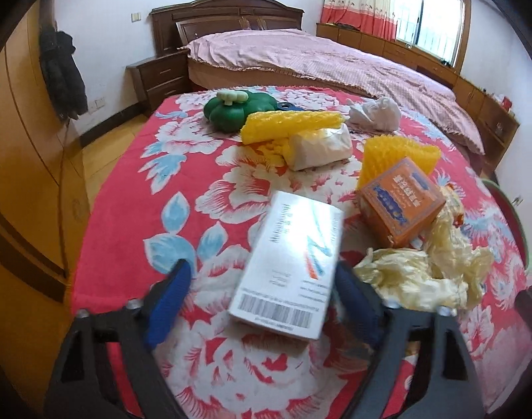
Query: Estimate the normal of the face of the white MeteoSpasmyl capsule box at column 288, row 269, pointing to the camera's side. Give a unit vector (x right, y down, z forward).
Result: x=-0.01, y=-0.58, z=-0.82
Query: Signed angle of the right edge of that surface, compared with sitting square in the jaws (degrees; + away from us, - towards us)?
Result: -2
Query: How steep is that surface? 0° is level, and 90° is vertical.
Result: 3°.
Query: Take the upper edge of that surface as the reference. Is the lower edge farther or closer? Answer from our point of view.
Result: Closer.
